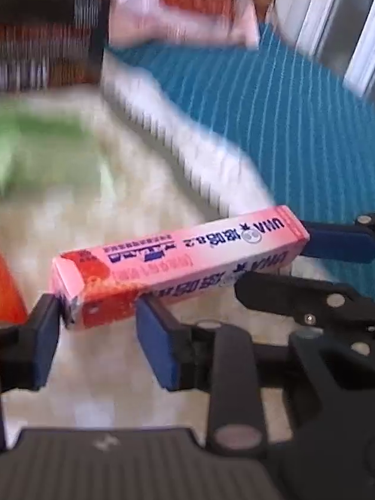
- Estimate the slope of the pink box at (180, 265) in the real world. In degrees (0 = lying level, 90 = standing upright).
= 2 deg
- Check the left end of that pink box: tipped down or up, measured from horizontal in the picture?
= down
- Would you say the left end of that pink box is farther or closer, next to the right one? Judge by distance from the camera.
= closer
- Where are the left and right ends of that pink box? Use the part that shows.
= (53, 297) and (306, 227)
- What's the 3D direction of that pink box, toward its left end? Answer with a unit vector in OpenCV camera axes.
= (-0.78, 0.20, -0.59)
